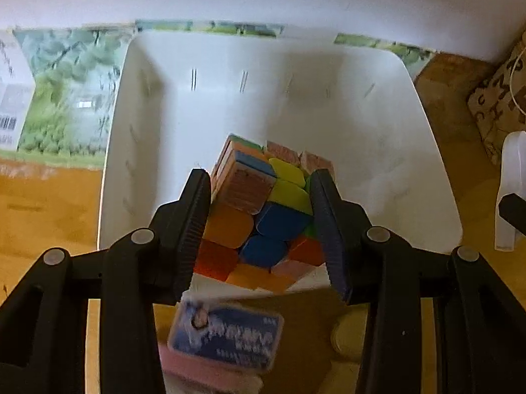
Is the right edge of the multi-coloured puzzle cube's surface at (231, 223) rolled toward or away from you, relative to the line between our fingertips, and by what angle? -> Toward me by 1°
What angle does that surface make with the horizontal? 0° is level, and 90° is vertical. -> 47°
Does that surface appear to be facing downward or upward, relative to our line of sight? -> Downward
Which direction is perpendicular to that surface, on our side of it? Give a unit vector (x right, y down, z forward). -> (0.01, 0.47, -0.88)
